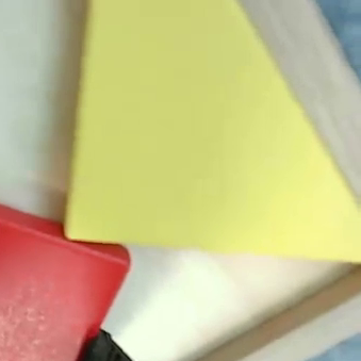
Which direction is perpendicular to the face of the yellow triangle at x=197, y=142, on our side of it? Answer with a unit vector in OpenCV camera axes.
x=0.23, y=0.33, z=-0.91
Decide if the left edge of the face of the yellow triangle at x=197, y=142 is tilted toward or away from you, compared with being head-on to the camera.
Toward
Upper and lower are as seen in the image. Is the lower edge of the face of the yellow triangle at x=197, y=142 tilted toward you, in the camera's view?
Nope
